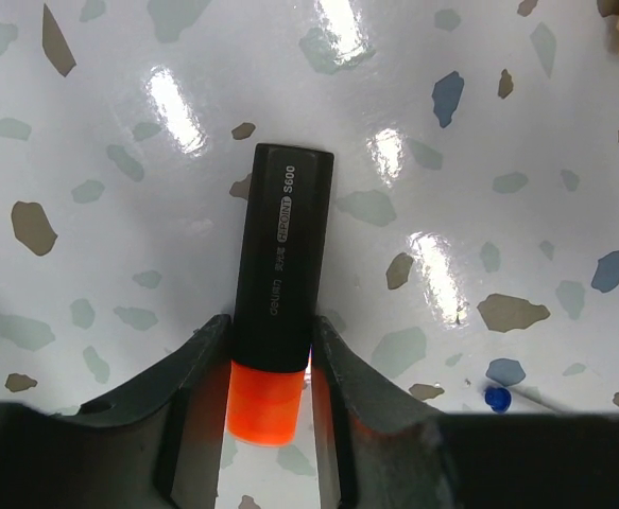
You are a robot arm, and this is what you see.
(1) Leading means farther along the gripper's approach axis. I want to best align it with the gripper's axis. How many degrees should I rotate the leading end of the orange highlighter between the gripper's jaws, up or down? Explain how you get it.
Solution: Ends: upper column 293, row 147; lower column 257, row 444
Axis, lower to upper (right, down, forward): [0.13, -0.98, -0.17]
Fingers: [-0.03, -0.74, 0.67]
Result: turn it down by 53 deg
